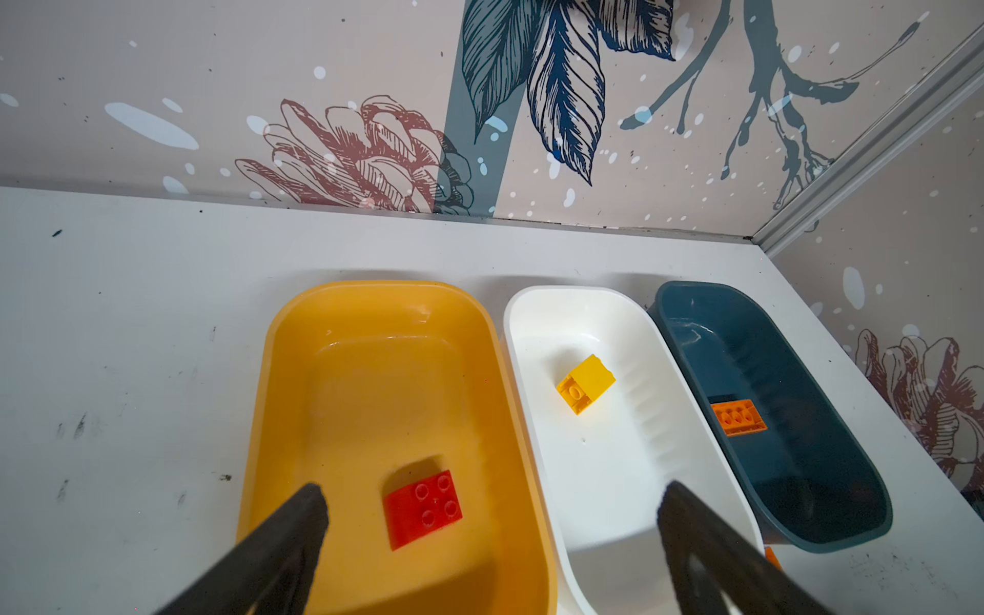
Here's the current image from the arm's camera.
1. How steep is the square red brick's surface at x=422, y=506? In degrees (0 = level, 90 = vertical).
10°
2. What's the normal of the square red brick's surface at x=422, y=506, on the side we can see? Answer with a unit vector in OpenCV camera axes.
(0.19, -0.49, -0.85)
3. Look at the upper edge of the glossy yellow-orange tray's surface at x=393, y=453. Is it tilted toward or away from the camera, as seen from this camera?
away
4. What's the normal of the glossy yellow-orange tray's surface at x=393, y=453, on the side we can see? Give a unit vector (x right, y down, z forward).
(0.27, -0.56, -0.78)
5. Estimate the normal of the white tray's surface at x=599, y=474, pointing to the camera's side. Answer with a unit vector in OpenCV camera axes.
(0.28, -0.57, -0.77)
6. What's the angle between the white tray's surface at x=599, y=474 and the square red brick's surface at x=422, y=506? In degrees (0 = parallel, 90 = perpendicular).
9°
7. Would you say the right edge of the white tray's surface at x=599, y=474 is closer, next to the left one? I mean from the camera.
nope
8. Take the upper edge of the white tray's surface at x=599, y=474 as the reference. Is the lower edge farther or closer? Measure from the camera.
closer
